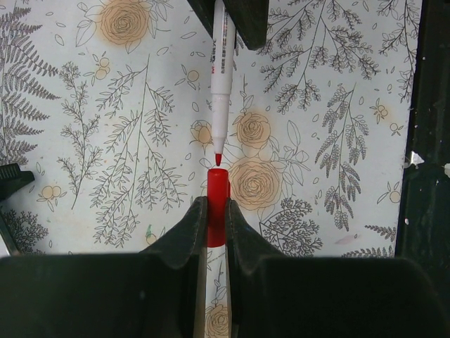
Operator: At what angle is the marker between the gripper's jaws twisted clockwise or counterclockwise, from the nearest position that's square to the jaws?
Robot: Clockwise by 3°
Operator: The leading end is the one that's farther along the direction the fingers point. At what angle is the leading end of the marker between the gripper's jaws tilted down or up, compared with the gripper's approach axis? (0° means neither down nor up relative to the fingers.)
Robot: Up by 56°
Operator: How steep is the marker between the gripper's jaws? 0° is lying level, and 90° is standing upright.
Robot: 21°
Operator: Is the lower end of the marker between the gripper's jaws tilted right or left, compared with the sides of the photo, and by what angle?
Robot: Left by 3°
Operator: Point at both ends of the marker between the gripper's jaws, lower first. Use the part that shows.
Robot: [217, 165] and [225, 0]
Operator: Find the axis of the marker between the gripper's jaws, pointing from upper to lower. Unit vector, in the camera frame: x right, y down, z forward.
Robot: [-0.05, 0.96, 0.27]
